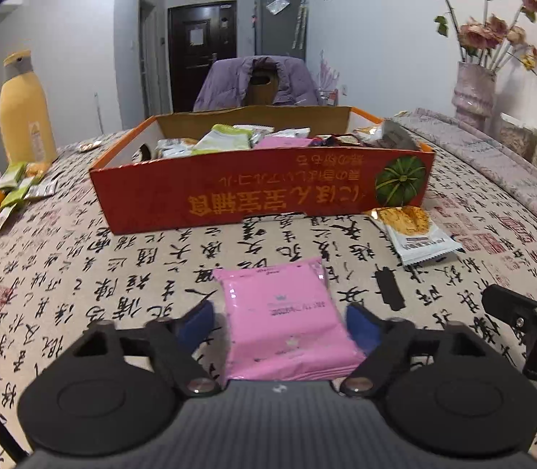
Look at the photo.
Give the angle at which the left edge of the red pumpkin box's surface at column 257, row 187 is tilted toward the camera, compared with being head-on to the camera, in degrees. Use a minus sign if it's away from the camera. 6
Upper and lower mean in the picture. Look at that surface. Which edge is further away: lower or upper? lower
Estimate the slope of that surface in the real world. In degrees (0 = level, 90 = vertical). 87°
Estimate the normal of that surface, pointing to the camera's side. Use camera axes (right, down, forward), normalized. (0.13, 0.63, -0.77)
